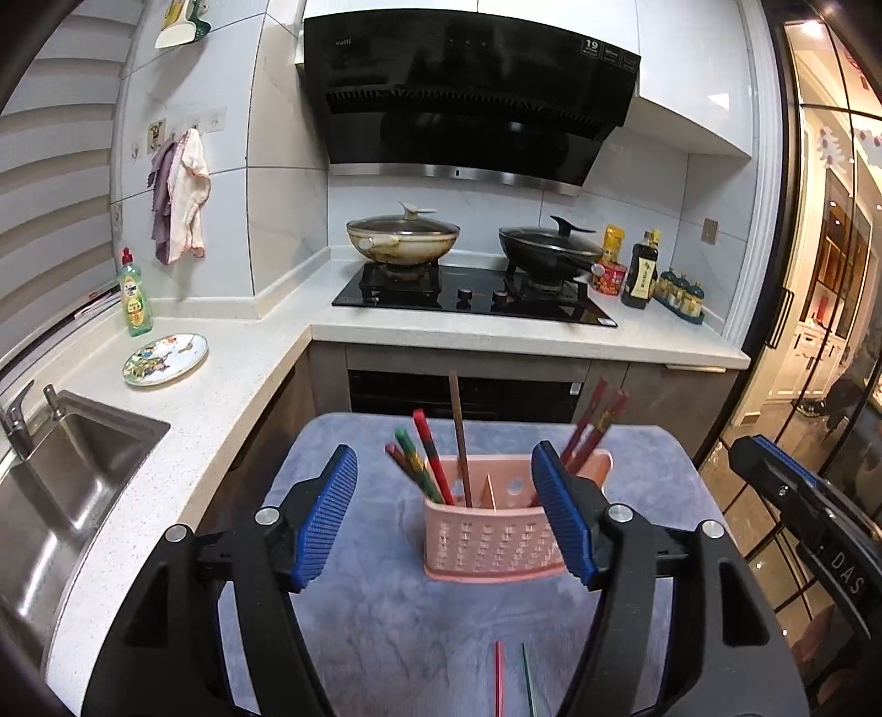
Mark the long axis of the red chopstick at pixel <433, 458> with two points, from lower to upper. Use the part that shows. <451, 506> and <416, 409>
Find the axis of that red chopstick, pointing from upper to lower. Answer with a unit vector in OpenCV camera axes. x=0.22, y=0.85, z=0.48
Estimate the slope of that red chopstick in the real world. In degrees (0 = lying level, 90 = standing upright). 74°.
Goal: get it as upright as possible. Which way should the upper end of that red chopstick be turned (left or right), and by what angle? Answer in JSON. {"turn": "right", "degrees": 16}
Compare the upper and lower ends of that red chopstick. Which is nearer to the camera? The upper end.
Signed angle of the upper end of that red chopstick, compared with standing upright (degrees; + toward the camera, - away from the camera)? 0
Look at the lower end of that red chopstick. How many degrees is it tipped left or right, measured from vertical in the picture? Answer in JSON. {"direction": "right", "degrees": 20}
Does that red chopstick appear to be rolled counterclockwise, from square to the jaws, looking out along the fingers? Yes.
